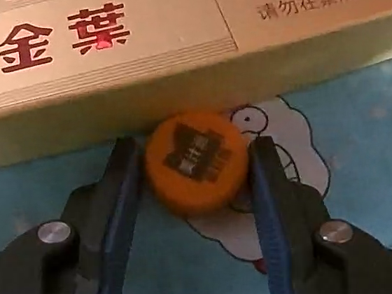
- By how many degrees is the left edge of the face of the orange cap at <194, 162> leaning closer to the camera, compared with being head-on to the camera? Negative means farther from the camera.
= 1
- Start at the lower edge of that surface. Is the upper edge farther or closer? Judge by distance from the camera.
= farther
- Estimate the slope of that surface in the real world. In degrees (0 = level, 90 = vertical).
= 2°
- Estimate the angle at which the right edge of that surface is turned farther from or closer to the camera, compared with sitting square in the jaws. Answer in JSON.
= {"direction": "none", "degrees": 0}
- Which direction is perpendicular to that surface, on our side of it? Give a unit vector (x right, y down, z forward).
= x=0.02, y=-0.41, z=-0.91
